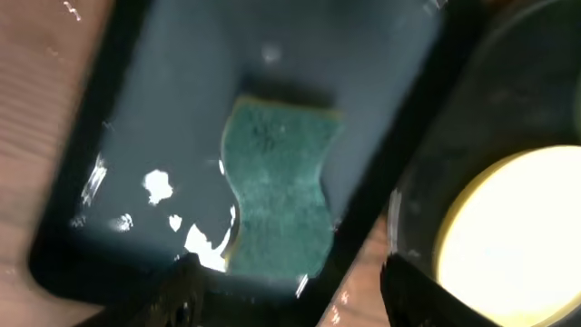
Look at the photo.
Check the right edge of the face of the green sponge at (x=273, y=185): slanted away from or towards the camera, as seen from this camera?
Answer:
away from the camera
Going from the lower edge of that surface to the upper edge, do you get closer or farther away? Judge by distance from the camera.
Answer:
closer
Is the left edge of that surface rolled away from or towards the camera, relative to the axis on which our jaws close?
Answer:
towards the camera
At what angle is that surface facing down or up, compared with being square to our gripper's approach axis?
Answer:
up by 7°
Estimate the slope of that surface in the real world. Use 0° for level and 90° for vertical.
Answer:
3°
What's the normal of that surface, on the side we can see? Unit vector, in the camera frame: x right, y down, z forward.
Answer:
[0.19, 0.33, -0.93]
